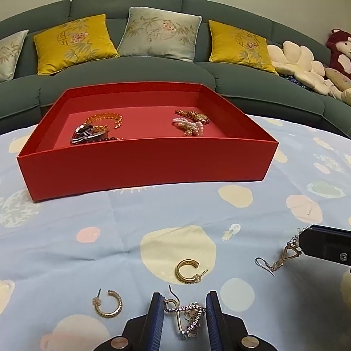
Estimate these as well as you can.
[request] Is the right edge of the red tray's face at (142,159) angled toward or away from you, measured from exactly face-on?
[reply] Away from me.
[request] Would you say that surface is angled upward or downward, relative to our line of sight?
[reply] Downward.
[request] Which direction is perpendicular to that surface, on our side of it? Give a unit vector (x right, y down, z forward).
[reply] [0.23, 0.60, -0.77]
